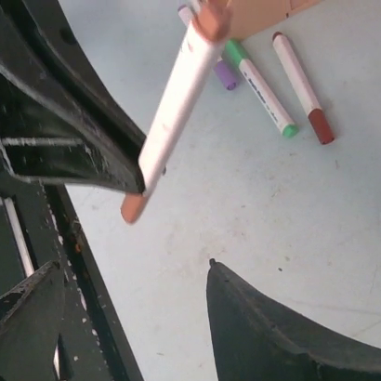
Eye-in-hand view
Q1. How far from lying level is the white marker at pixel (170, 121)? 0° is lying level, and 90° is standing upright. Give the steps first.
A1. Ends: upper (215, 3); lower (131, 224)
Axis, lower to upper (right, down, forward): (0.31, -0.57, -0.76)
Up: (-0.33, -0.29, -0.90)
Result: 48°

